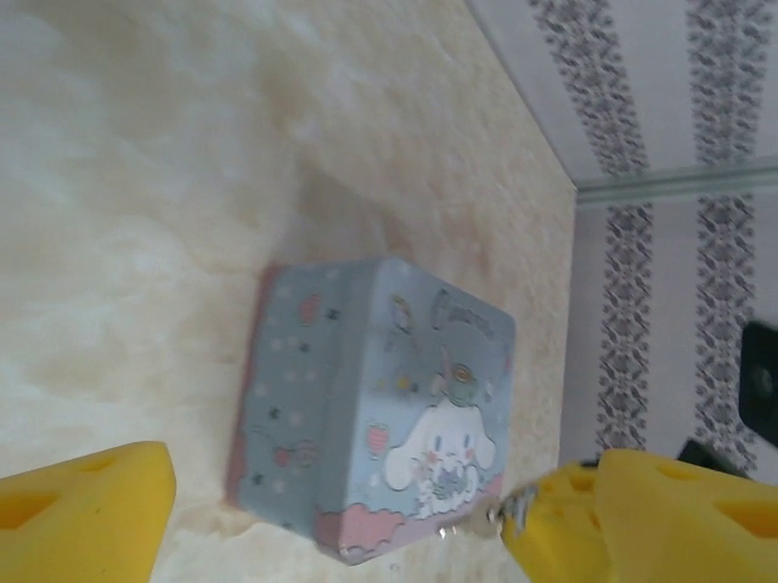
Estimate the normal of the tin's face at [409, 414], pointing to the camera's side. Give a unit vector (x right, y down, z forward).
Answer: (0.82, 0.01, -0.57)
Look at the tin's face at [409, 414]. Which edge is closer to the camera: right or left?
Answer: the left edge
